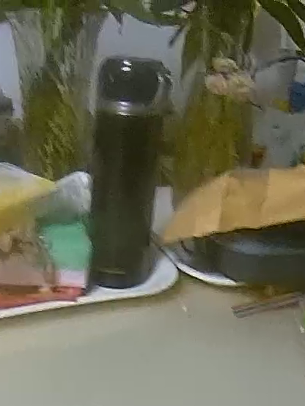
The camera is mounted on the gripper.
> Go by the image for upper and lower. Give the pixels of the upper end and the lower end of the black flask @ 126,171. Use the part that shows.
132,57 and 120,287
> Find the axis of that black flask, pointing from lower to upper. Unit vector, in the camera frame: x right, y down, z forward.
[0.07, -0.93, -0.37]
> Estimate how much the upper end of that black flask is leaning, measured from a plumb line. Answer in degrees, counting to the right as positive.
-1
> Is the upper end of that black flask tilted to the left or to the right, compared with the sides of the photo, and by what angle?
3 deg right
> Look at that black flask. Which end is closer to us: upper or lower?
upper
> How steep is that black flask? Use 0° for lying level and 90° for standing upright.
88 deg
